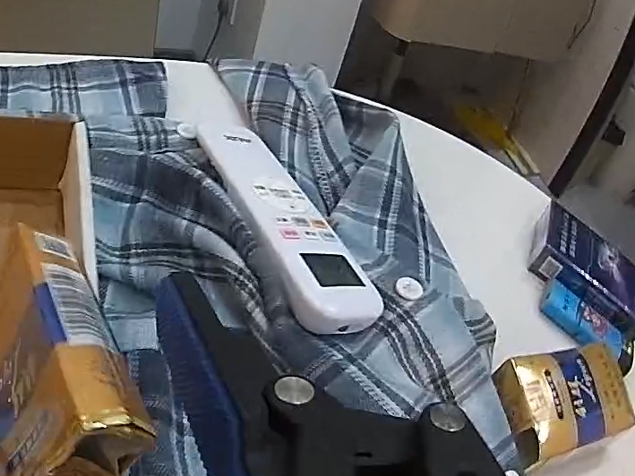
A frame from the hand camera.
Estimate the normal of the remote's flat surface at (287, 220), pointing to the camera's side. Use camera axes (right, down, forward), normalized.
x=0.39, y=-0.79, z=-0.48
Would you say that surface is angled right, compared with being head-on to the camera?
Yes.
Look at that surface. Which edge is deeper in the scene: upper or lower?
Upper.
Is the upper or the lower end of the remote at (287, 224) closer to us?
Lower.
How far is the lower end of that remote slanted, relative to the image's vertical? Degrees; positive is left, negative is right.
-32
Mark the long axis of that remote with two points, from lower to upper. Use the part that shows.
(353, 337) and (215, 114)
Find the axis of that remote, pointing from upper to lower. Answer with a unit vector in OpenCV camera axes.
x=0.43, y=0.63, z=-0.65
